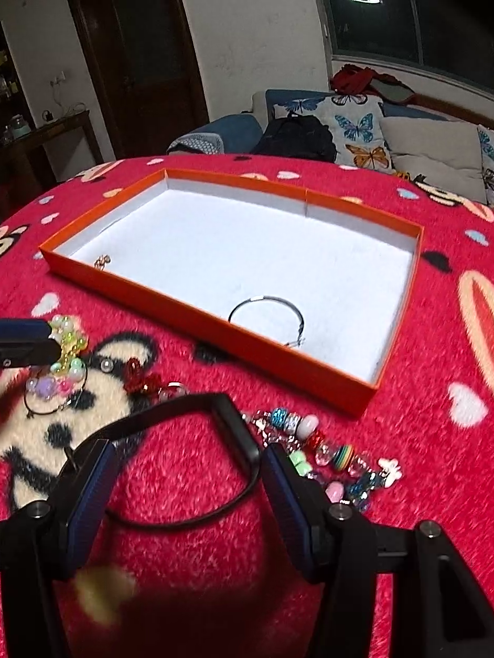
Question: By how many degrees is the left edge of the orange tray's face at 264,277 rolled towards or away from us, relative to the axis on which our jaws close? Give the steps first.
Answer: Normal (right, down, forward): (-0.03, -0.67, -0.74)
Line between the fingertips: (0.98, 0.01, 0.19)
Result: 10° away.

